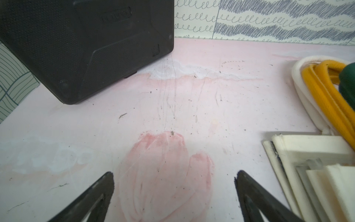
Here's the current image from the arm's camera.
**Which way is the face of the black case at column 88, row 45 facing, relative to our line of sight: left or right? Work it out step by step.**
Normal (right, down, forward): [0.71, 0.58, -0.39]
Result: right

